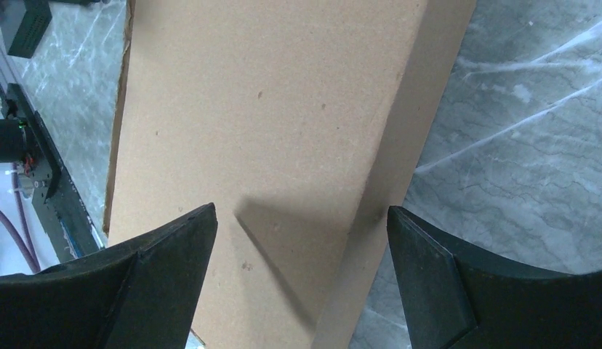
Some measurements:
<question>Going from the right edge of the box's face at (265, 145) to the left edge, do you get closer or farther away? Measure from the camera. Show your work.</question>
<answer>Normal (right, down, forward): x=-0.58, y=0.06, z=-0.81
Result: farther away</answer>
